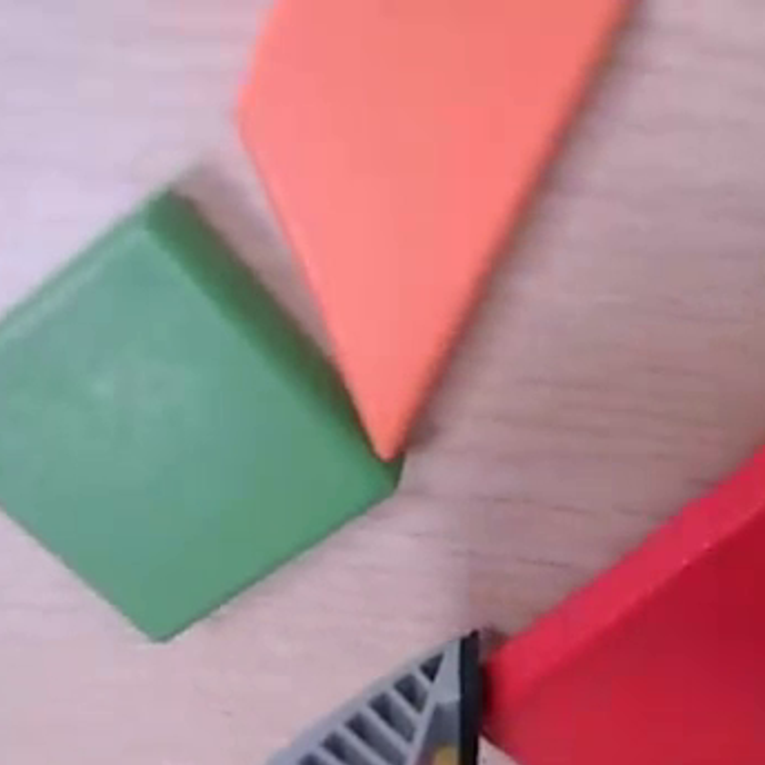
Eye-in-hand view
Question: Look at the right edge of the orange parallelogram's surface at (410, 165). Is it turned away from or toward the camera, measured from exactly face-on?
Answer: toward

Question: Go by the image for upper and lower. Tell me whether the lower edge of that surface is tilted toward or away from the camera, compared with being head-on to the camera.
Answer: away

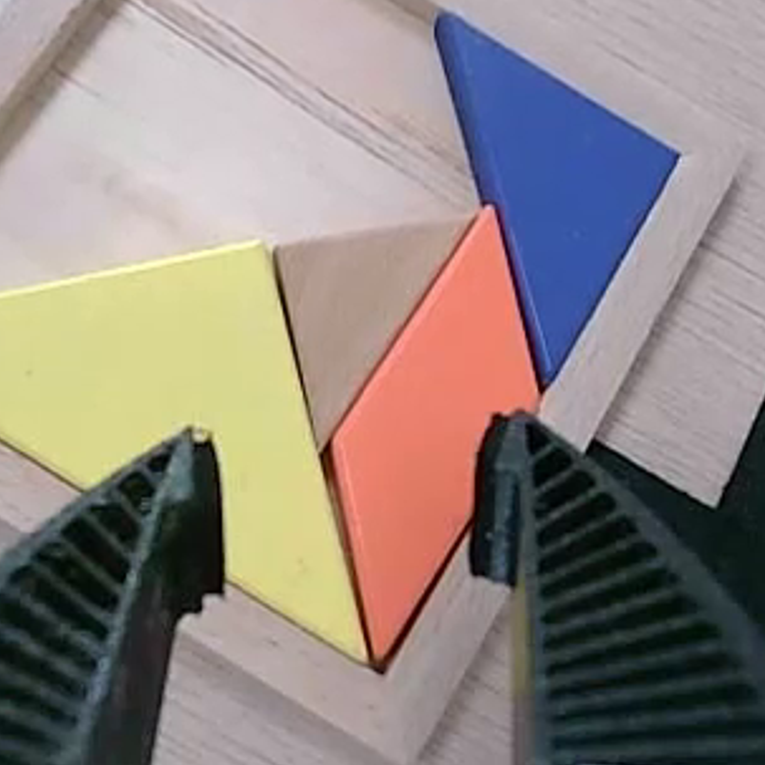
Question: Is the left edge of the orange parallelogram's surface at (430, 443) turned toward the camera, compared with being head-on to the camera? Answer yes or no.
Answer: yes

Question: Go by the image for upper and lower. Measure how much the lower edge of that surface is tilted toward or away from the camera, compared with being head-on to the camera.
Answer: 5 deg toward

